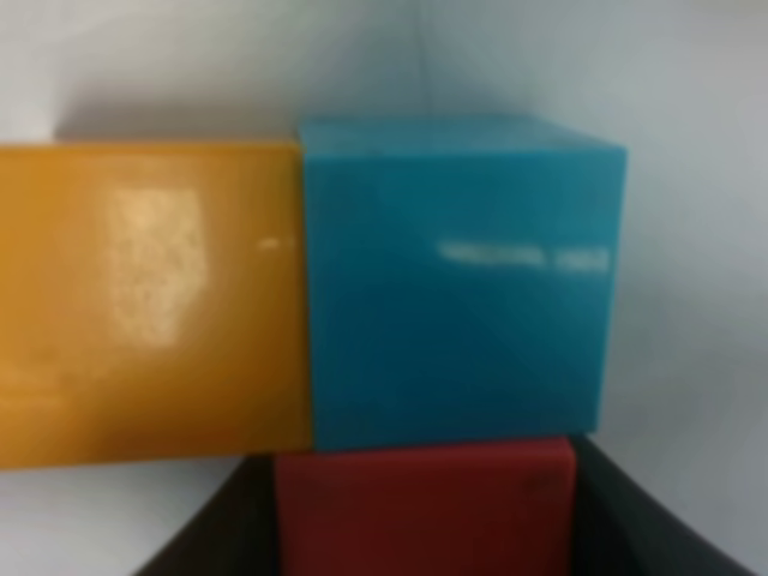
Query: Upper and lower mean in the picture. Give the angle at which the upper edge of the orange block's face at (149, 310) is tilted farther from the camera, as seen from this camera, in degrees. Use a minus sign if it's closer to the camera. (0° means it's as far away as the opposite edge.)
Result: -17
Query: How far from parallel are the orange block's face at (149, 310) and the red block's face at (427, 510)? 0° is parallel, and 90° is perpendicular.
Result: 5 deg
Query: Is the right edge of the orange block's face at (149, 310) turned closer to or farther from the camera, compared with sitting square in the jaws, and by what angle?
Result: Farther from the camera by 5 deg
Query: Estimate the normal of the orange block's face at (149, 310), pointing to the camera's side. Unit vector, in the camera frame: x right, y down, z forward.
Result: (0.11, 0.25, -0.96)
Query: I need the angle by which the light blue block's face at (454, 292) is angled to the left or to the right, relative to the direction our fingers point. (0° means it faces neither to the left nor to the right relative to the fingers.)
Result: To the right by 6 deg
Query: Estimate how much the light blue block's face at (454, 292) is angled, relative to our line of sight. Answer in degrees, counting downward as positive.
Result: 18
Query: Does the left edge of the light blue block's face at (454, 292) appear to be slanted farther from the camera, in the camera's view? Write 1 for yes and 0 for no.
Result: 0
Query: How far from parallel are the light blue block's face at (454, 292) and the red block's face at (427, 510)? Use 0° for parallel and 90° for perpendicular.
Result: 3 deg
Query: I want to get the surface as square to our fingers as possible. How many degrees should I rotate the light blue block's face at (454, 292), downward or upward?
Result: Turn it downward by 6 deg
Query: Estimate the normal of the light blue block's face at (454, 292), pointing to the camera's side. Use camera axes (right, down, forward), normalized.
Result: (0.12, 0.29, -0.95)
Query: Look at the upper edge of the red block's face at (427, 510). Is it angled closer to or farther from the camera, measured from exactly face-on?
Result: Closer to the camera
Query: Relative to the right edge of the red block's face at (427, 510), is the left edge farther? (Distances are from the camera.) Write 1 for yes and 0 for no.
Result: 0
